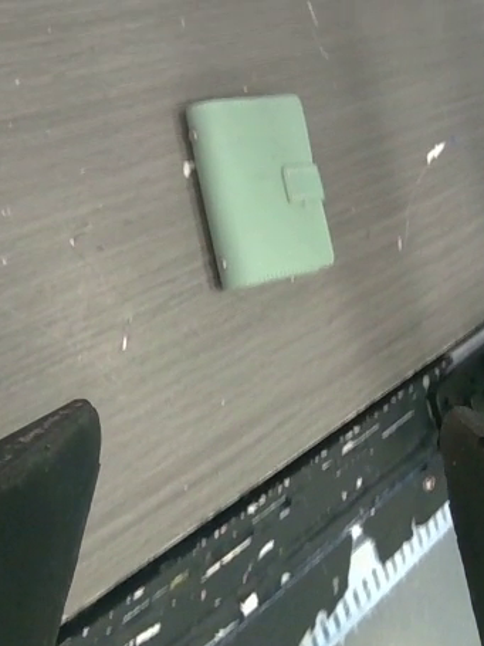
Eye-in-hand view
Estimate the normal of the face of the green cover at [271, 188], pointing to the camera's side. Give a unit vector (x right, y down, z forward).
[0.51, -0.02, -0.86]
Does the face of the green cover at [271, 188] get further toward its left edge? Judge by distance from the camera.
no
